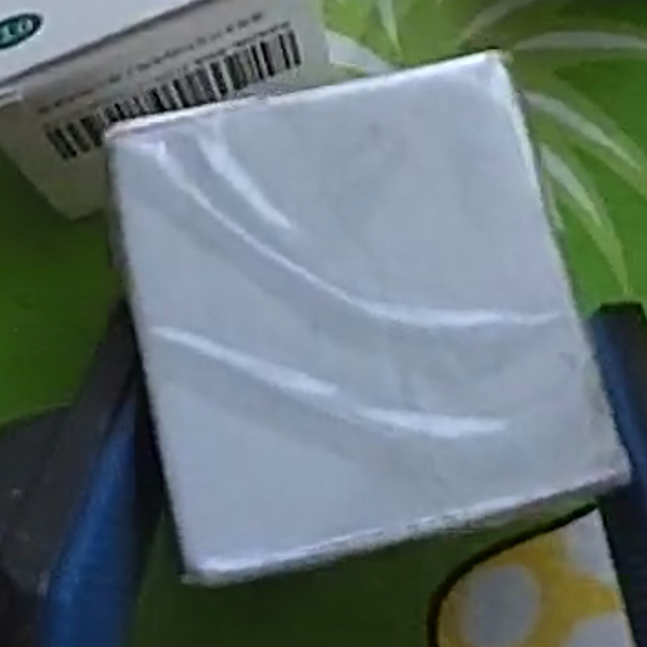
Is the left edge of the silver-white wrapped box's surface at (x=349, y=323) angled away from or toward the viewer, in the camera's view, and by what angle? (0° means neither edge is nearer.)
away from the viewer by 2°
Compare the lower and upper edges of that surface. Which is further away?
the upper edge
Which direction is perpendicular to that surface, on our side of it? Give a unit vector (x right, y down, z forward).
(-0.06, -0.15, -0.99)
